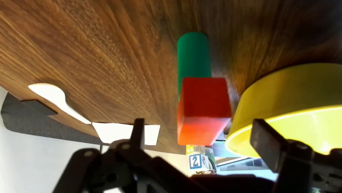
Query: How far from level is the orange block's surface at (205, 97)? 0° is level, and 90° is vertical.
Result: 87 degrees
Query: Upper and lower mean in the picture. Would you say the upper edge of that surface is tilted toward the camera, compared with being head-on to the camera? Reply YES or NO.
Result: NO
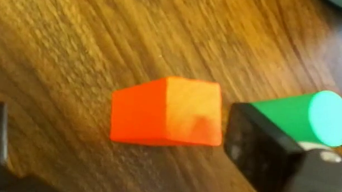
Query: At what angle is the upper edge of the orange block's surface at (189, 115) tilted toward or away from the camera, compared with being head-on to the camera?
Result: away by 6 degrees
